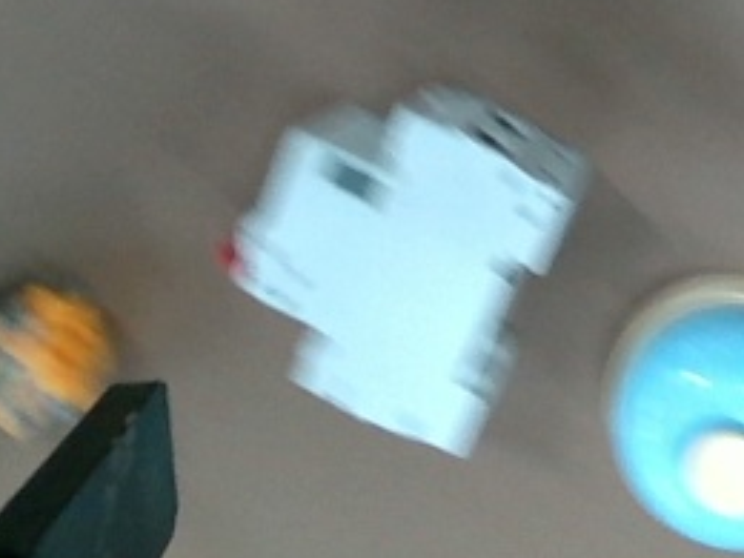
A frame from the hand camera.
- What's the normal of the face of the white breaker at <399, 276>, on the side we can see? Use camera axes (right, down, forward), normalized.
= [-0.34, 0.33, -0.88]
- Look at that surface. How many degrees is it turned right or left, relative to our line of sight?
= 20° left
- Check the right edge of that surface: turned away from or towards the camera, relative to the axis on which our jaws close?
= Towards
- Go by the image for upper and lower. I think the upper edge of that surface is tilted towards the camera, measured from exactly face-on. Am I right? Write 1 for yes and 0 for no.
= 1
